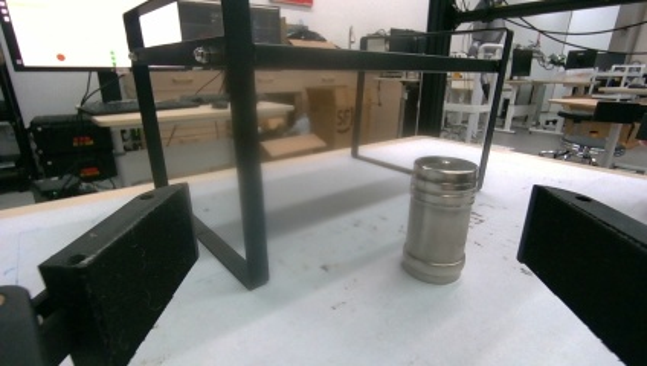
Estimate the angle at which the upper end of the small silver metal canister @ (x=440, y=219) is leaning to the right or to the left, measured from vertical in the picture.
9° to the right

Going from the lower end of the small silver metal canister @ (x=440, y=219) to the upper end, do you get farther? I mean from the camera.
nope

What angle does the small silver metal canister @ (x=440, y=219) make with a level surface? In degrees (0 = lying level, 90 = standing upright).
89°

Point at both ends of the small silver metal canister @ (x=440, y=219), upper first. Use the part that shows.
(x=450, y=157) and (x=429, y=282)

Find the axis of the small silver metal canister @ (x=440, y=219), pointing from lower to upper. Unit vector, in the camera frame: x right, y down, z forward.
x=0.03, y=-0.94, z=-0.34

